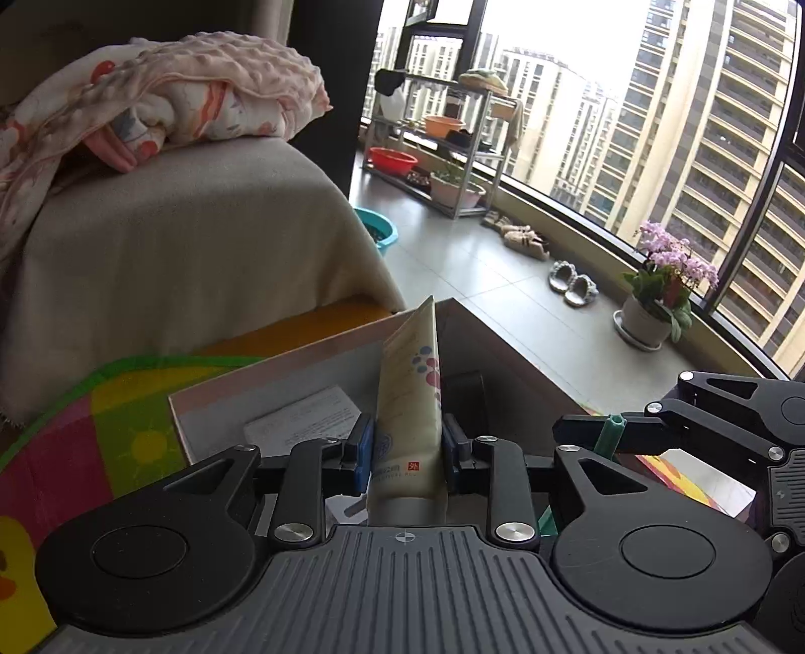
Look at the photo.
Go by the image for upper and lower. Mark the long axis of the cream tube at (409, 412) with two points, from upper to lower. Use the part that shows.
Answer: (417, 296) and (400, 527)
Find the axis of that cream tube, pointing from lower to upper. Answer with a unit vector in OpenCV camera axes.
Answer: x=0.07, y=-0.64, z=0.76
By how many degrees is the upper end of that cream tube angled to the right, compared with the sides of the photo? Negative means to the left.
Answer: 4
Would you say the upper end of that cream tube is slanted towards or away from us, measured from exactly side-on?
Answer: Away from us
